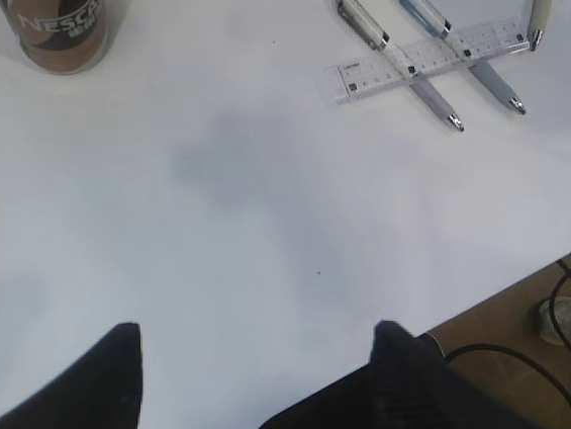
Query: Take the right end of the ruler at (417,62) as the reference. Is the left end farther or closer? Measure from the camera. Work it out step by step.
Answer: Ends: left (323,90); right (527,29)
Axis, right to left (right, down, forward): (-0.90, 0.31, -0.29)
Result: closer
